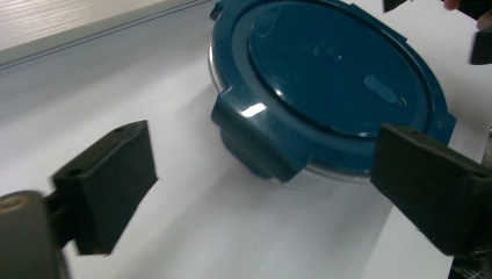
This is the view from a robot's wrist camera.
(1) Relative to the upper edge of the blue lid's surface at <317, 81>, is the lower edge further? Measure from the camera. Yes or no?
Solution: no
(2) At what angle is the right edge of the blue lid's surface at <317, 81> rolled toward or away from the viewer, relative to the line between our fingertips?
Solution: 13° away
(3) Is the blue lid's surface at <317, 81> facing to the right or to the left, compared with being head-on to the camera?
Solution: right
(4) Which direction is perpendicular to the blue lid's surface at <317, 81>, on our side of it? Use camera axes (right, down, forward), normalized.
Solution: x=0.23, y=-0.46, z=-0.86
